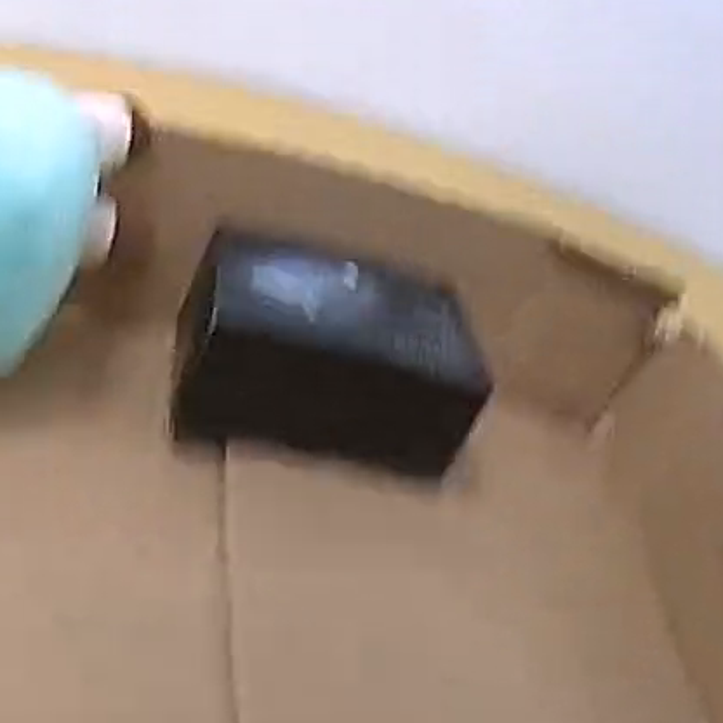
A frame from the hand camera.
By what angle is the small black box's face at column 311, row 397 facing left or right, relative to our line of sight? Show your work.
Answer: Normal (right, down, forward): [0.13, 0.42, -0.90]
Result: 6 degrees right
